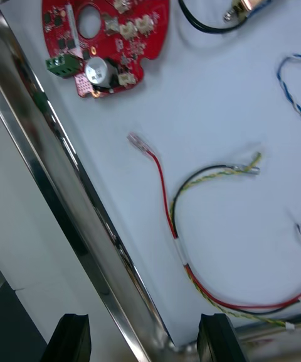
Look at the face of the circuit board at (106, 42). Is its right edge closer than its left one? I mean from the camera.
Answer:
Yes
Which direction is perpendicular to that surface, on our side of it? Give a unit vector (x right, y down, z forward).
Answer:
(-0.36, 0.23, -0.90)
